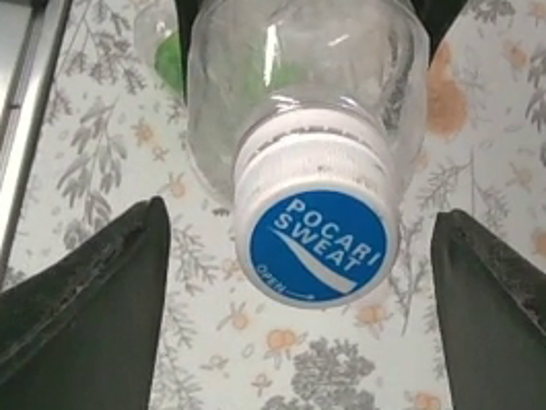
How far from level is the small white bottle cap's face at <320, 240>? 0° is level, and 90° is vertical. 50 degrees
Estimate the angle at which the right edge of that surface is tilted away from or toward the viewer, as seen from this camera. 5 degrees away from the viewer
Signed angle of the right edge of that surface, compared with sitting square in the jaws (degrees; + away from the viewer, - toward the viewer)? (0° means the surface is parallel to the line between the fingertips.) 4
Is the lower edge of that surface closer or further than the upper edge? further
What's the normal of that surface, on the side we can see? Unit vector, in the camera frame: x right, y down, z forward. [0.02, 0.56, -0.83]
